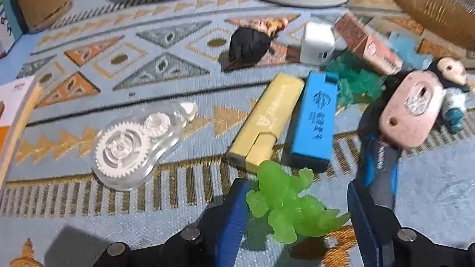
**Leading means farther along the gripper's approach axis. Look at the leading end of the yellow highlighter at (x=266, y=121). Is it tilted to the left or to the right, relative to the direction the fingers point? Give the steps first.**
Ends: upper (x=292, y=74); lower (x=240, y=169)
Axis, lower to upper (right, down, forward): (0.45, -0.73, 0.52)
Fingers: (0.21, -0.32, 0.92)
Result: right

